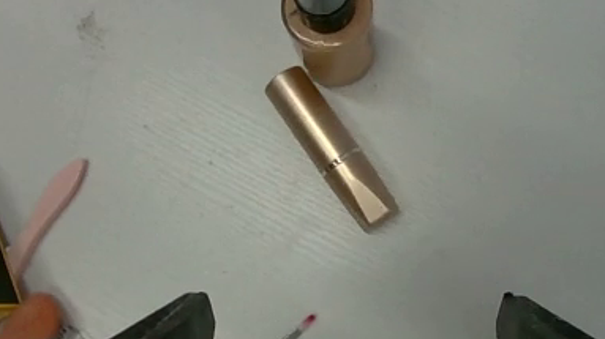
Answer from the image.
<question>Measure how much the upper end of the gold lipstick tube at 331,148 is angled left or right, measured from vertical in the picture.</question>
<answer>left by 34°</answer>
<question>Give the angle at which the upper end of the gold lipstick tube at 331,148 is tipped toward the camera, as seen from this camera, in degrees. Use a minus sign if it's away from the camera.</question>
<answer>-8</answer>
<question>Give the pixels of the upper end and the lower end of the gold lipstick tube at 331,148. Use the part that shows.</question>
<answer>280,73 and 381,222</answer>
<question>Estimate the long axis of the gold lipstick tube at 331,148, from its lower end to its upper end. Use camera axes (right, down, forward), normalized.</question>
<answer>(-0.55, -0.82, 0.13)</answer>
